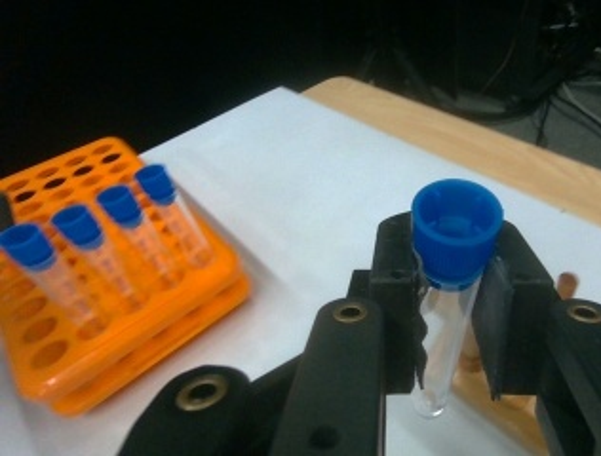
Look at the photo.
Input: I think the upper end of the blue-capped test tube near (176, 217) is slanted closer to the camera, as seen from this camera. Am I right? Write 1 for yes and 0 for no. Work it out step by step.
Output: Ends: upper (145, 166); lower (206, 265)
Axis, lower to upper (right, down, forward): (-0.21, -0.68, -0.70)
Result: 1
